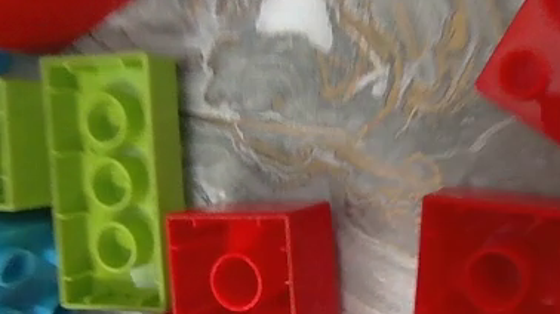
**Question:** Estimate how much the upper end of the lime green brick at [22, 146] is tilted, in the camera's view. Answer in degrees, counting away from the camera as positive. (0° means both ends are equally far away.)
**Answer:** -1

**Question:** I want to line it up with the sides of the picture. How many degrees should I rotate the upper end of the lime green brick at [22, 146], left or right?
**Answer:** Turn it 3 degrees right.

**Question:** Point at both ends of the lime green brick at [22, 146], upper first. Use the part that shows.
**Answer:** [19, 81] and [25, 210]

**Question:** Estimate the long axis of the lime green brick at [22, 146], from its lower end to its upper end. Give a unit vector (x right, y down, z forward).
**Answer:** [-0.02, -1.00, -0.04]

